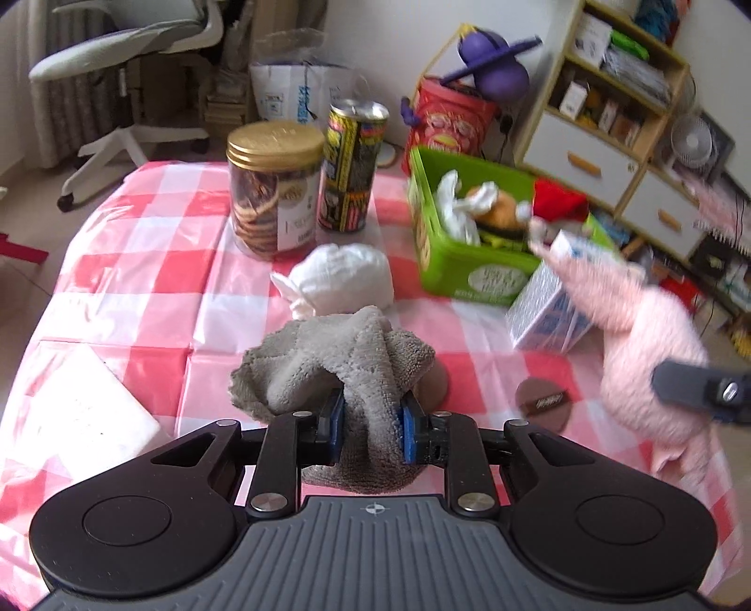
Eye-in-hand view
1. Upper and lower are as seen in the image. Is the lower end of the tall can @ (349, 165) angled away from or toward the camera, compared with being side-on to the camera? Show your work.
Ends: lower (339, 233); upper (360, 98)
Axis, upper to lower (right, down, forward): (-0.18, 0.68, 0.71)
Result: away
